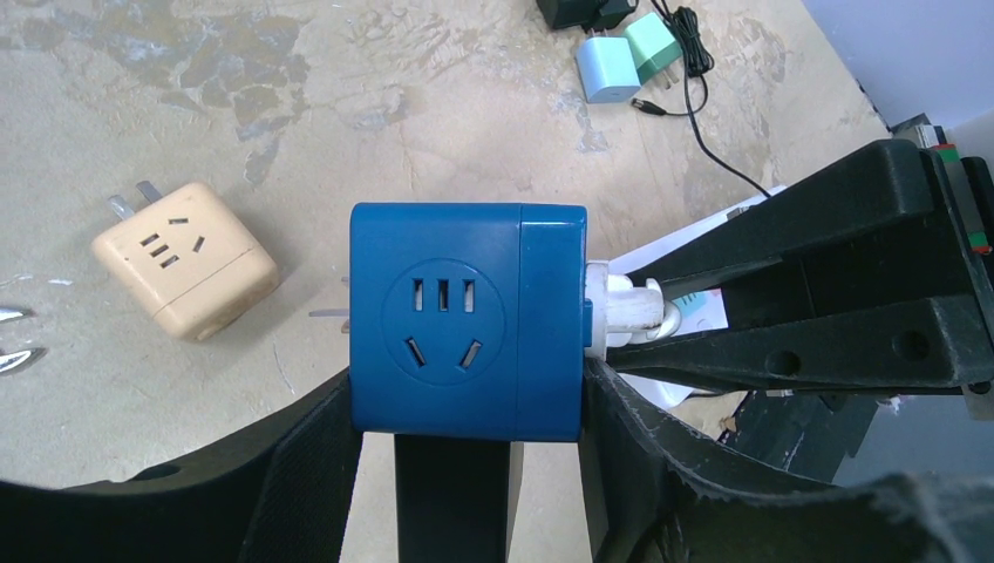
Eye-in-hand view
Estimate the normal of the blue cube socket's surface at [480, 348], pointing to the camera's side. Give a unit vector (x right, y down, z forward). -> (-0.11, 0.02, -0.99)
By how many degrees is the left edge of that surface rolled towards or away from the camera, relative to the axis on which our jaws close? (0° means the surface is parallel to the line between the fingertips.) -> 6° away
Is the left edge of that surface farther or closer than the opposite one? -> farther
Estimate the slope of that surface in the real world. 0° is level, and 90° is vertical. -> 30°
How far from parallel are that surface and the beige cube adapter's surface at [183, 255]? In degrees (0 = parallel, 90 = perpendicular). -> 30°
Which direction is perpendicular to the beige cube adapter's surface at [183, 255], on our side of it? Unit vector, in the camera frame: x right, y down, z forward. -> (0.38, -0.17, -0.91)
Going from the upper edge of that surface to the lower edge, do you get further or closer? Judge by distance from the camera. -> closer
